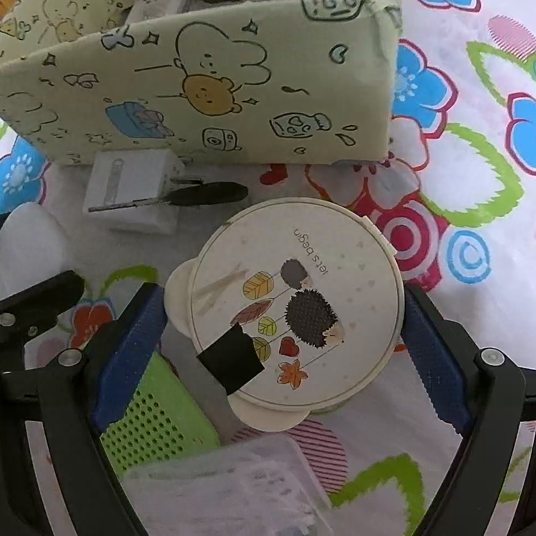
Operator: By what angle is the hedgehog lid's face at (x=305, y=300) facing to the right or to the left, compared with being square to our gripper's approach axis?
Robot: To the left by 8°.
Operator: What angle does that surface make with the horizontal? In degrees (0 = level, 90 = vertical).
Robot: 2°.
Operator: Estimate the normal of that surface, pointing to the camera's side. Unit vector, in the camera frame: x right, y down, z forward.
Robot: x=-0.15, y=-0.14, z=-0.98
